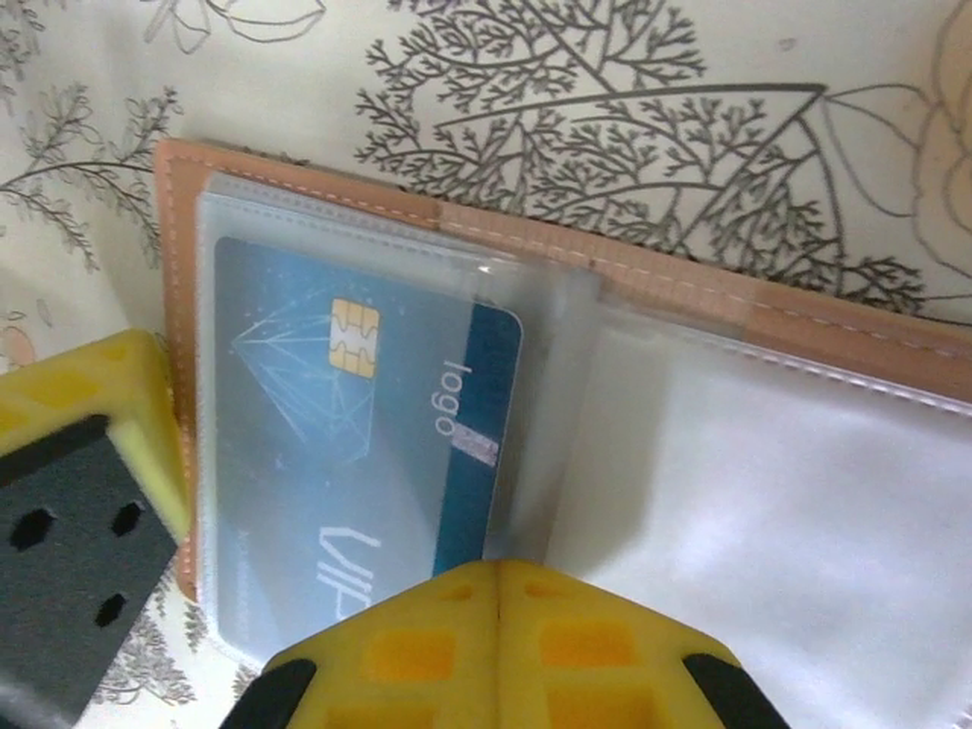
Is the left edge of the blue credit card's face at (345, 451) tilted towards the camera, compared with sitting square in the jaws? no
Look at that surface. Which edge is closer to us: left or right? right
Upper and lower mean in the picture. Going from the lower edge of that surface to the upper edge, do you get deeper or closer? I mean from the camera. closer
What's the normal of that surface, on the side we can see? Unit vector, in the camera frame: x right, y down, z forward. (-0.42, 0.24, -0.88)
